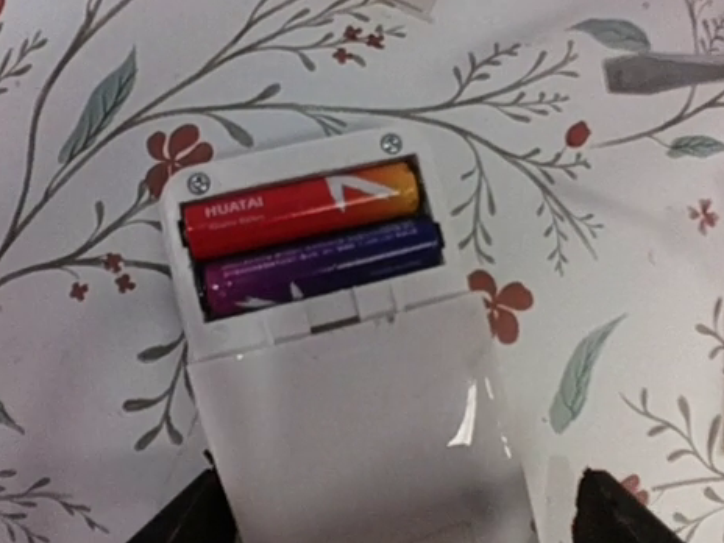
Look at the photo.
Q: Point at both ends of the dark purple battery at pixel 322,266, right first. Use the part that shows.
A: 440,236 and 204,296
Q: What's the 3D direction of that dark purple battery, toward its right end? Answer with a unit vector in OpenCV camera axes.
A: [0.95, -0.25, 0.17]
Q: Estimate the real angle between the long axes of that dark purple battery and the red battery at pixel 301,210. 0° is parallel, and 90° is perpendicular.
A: 0°.
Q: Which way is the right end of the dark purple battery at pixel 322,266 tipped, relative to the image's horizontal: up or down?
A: Up.
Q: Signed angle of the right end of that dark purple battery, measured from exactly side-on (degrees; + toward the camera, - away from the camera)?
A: -6
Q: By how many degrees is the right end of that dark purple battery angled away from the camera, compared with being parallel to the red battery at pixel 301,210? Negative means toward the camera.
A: 0
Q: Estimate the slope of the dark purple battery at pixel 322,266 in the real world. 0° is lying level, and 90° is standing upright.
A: 1°.
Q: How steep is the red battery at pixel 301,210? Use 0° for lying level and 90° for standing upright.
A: 1°.
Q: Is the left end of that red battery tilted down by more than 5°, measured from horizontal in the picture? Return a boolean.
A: True
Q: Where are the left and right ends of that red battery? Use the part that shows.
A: 184,238 and 418,184
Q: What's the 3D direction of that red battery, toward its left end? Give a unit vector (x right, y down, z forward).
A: [-0.95, 0.25, -0.17]
